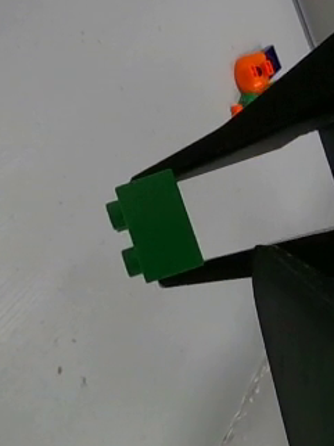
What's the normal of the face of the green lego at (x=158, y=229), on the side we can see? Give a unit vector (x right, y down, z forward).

[0.06, -0.04, -1.00]

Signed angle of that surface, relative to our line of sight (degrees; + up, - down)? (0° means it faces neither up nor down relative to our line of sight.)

2

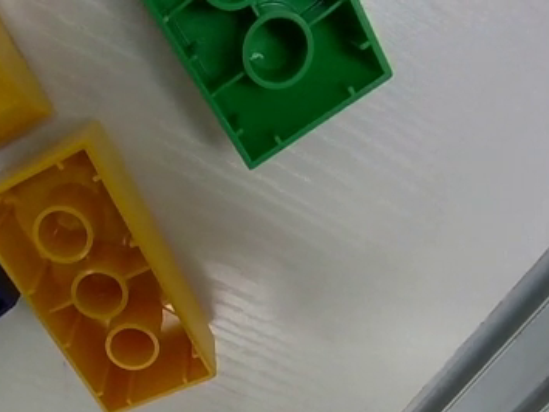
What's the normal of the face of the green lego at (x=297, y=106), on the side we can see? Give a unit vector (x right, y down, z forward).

[0.03, 0.18, -0.98]

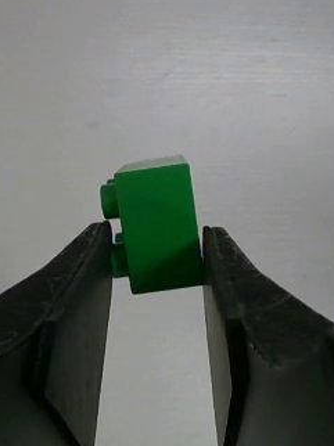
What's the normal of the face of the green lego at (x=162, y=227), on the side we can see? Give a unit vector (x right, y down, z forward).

[-0.02, 0.11, -0.99]

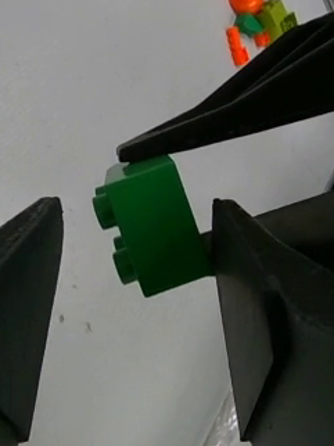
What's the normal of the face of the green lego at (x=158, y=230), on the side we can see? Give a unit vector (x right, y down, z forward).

[0.13, 0.23, -0.97]

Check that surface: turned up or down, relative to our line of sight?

down

